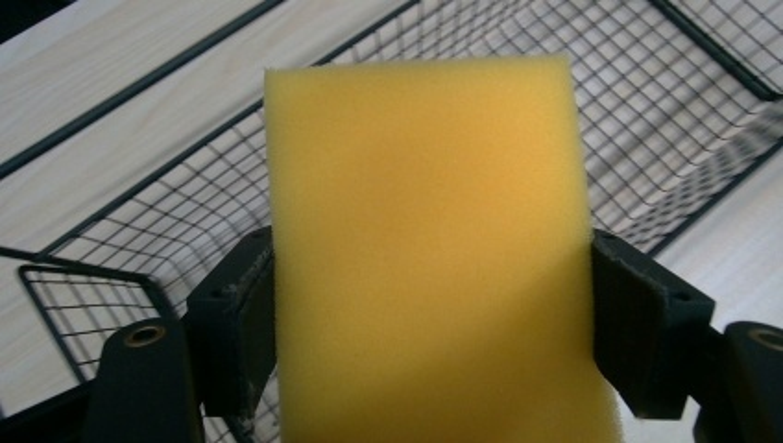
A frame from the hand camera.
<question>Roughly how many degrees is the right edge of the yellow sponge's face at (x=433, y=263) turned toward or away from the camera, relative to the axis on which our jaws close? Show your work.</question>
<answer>Normal (right, down, forward): x=0.04, y=-0.05, z=-1.00
Line between the fingertips: x=1.00, y=0.00, z=0.00
Result: 2 deg away</answer>
